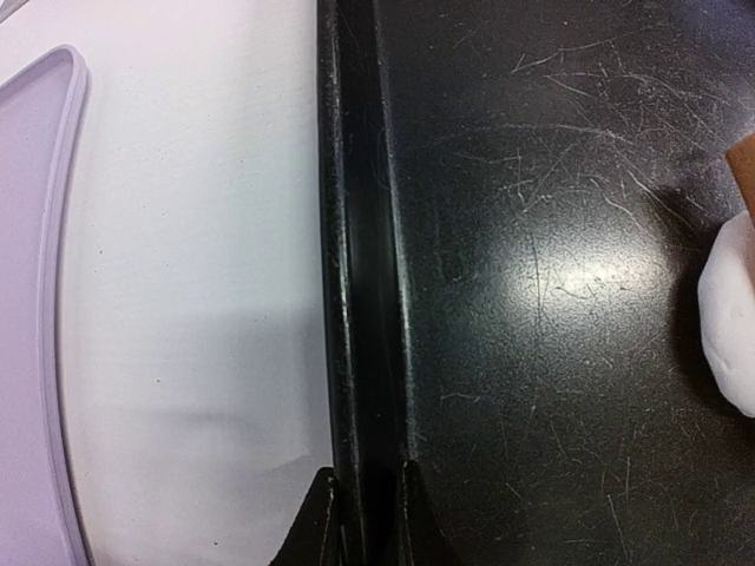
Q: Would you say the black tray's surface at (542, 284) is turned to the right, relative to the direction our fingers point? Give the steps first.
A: Normal (right, down, forward): [-0.16, -0.11, -0.98]
Fingers: [-0.02, -0.44, 0.90]
Result: Nope
